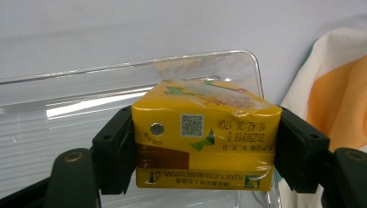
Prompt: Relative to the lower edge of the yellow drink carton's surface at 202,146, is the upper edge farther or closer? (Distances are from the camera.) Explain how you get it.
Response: Normal (right, down, forward): x=-0.06, y=0.26, z=-0.96
Result: closer

